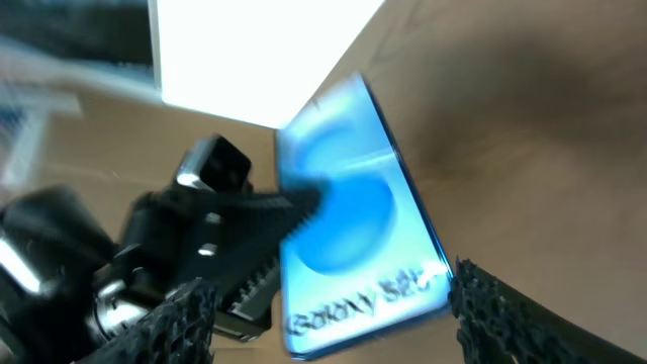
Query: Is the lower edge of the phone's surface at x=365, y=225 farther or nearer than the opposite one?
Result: nearer
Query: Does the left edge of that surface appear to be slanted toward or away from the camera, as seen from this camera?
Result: away
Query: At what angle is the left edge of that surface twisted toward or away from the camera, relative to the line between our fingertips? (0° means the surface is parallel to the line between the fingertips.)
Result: 32 degrees away
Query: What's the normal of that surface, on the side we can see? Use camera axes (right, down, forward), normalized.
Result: x=-0.53, y=-0.53, z=-0.67
